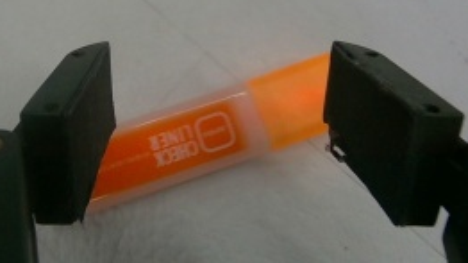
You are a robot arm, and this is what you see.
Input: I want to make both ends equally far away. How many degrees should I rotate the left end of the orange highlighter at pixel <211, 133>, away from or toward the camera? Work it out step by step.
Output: Ends: left <79, 183>; right <341, 82>
Axis, right to left (right, down, forward): x=-0.92, y=0.36, z=-0.15
Result: Turn it away from the camera by 6 degrees
